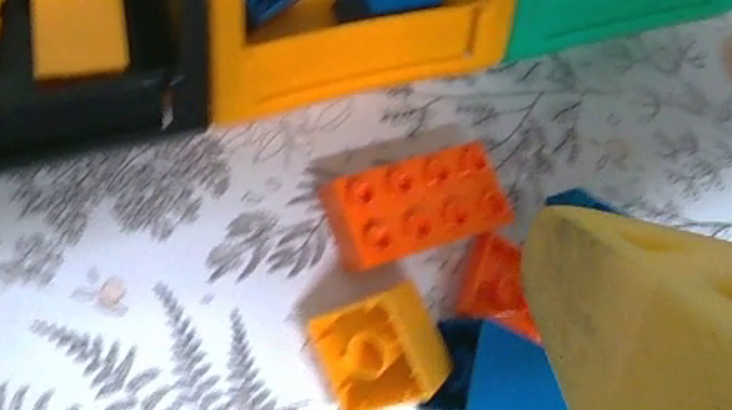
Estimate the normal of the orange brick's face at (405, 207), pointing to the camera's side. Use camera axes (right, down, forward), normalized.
(0.37, -0.21, -0.91)
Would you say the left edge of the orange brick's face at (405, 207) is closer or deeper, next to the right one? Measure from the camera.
closer
